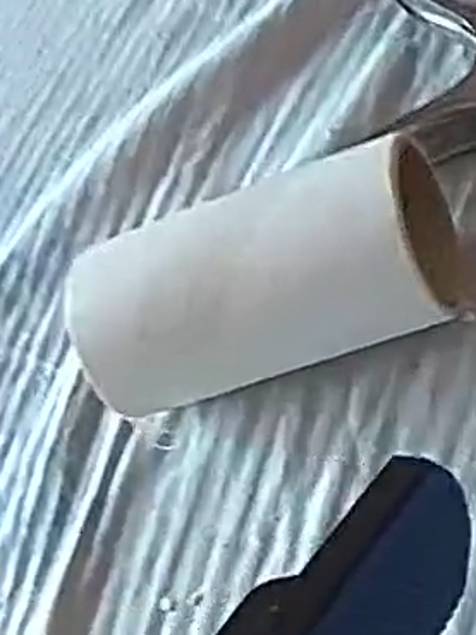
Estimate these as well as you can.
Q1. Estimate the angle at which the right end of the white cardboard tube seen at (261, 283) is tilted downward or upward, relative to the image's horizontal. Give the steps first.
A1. Ends: right (447, 211); left (78, 358)
Result: 22° up

